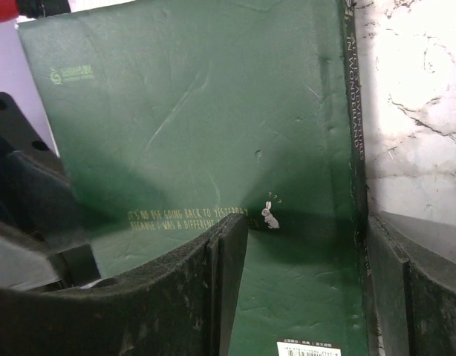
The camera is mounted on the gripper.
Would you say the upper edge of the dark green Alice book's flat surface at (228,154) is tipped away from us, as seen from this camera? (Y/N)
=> N
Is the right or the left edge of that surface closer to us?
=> right
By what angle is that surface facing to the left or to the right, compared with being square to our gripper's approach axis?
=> left by 14°
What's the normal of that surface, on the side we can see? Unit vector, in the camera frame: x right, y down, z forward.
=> (-0.45, 0.28, -0.85)
